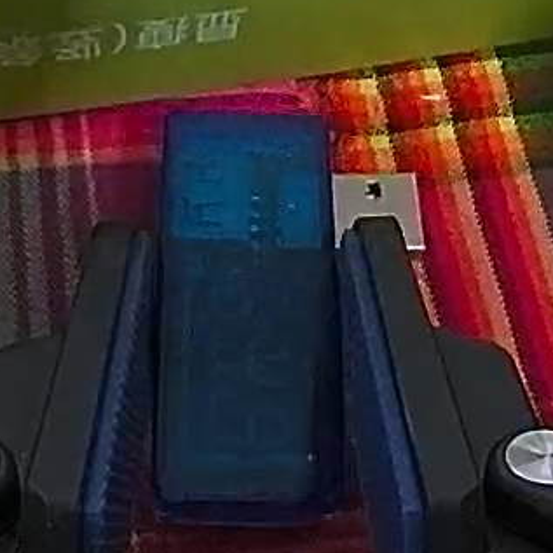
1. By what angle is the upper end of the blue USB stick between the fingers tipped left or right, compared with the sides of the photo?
left by 2°
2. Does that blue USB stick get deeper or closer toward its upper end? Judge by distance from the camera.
deeper
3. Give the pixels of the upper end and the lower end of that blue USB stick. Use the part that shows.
237,112 and 255,526
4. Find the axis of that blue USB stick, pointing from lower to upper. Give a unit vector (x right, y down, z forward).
x=-0.05, y=-0.95, z=0.31
